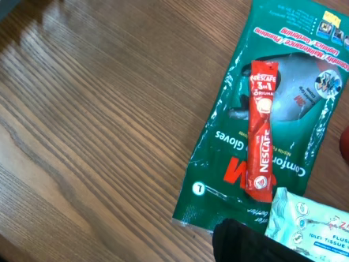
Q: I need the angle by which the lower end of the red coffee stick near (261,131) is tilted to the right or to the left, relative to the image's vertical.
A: 1° to the left
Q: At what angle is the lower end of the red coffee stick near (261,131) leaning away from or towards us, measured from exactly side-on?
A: 8° towards us
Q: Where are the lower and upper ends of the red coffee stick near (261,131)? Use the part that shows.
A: (259,200) and (262,60)
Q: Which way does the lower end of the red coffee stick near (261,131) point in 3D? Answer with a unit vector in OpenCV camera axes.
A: [-0.04, 0.99, -0.14]
